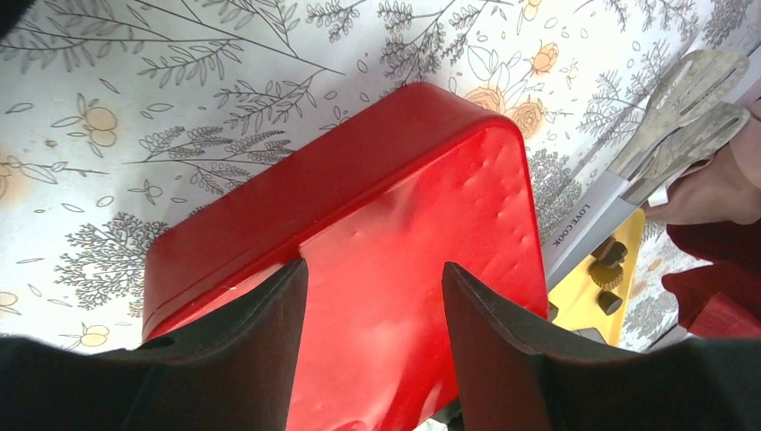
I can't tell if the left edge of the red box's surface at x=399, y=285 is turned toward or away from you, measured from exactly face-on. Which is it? Toward.
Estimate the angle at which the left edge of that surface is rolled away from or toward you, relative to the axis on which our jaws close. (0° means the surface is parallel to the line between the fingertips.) Toward by 26°.
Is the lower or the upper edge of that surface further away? Lower.
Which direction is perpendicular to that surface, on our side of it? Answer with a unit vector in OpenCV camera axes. [0.43, 0.47, -0.77]
